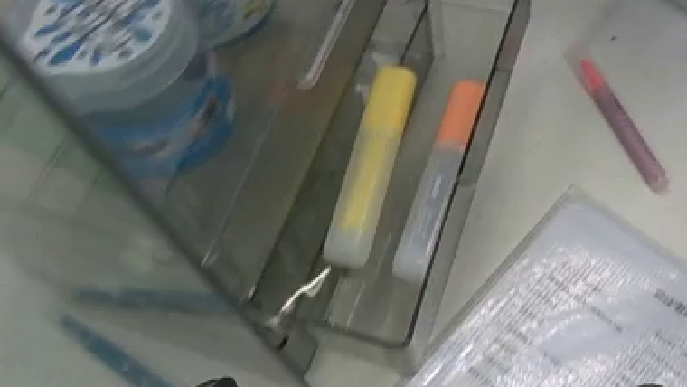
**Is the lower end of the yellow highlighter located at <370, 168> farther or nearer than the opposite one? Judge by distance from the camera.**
Nearer.

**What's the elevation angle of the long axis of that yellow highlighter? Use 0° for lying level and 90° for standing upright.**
4 degrees.

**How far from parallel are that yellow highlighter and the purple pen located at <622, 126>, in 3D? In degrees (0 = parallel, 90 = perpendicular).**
37 degrees.

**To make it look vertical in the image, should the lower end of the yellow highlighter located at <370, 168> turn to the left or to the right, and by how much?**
Turn it to the right by 17 degrees.

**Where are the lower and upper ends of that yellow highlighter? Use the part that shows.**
<341, 267> and <400, 66>

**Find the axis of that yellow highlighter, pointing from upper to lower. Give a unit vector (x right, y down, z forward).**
[-0.28, 0.87, -0.40]

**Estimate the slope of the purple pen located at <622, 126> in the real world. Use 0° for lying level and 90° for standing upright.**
0 degrees.

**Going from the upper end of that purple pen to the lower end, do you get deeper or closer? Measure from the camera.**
Closer.

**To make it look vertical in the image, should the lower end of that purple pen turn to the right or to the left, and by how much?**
Turn it to the left by 33 degrees.

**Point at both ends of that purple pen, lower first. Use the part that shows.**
<663, 191> and <579, 60>

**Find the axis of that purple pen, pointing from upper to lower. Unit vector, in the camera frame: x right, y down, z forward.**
[0.34, 0.77, -0.54]

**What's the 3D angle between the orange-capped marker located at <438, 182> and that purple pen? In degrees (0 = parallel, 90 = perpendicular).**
40 degrees.

